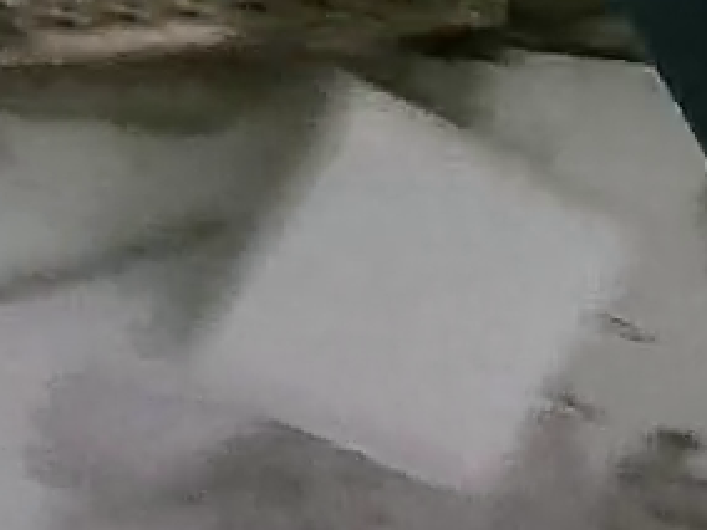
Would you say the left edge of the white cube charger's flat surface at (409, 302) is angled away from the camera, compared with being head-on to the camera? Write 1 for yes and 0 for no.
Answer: 0
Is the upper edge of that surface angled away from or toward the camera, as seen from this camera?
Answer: toward
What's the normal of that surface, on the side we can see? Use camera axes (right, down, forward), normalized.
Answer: (0.21, 0.26, -0.94)
